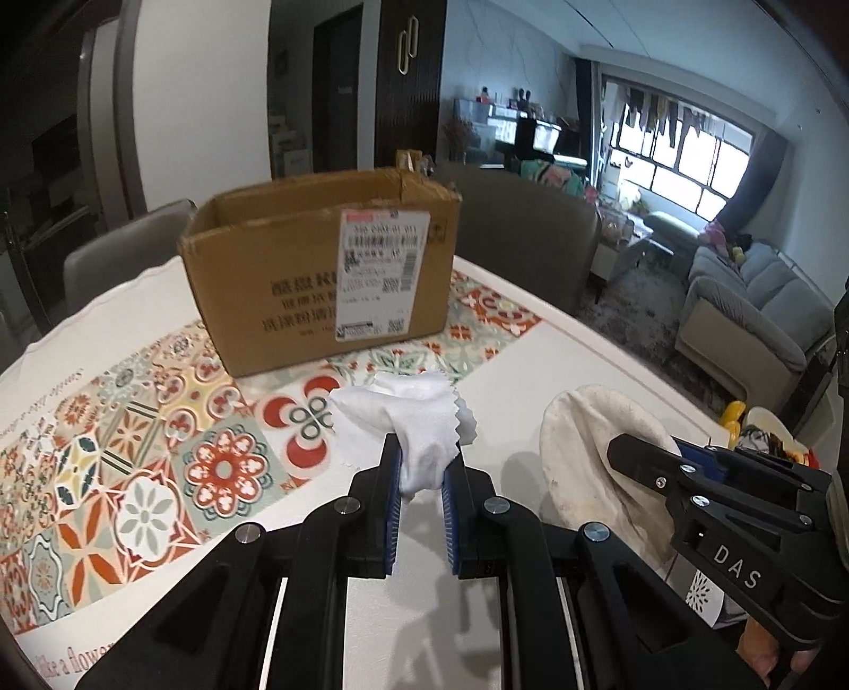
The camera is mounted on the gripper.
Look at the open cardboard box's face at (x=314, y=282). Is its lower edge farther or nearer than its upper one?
Farther.

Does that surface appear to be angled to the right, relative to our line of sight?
Yes.

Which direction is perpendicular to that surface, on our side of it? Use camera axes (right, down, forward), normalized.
[0.38, 0.64, -0.67]

